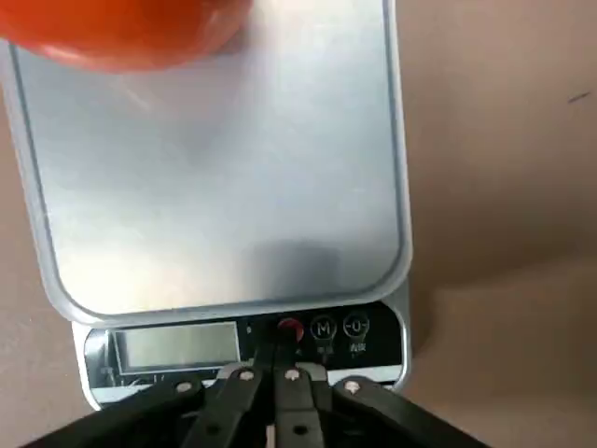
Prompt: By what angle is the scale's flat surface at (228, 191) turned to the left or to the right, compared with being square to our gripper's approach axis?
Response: To the right by 2°.

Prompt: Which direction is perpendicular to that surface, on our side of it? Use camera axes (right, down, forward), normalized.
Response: [0.01, 0.09, -1.00]

